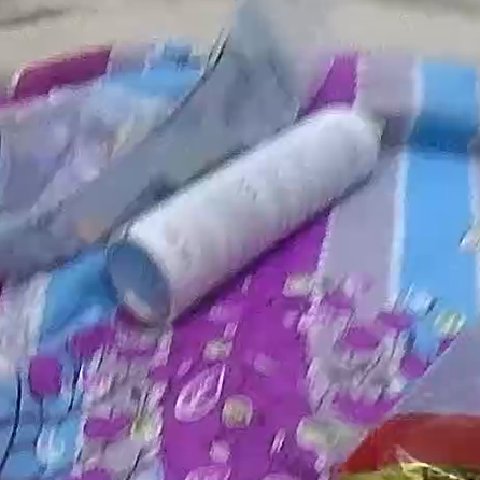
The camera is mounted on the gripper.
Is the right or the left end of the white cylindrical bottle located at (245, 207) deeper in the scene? right
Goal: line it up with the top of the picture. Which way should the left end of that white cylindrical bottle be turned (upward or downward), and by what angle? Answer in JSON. {"turn": "up", "degrees": 35}
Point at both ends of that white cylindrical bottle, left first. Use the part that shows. (120, 300) and (377, 122)
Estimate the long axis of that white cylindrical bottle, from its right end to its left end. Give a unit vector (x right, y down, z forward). x=-0.64, y=0.45, z=-0.62
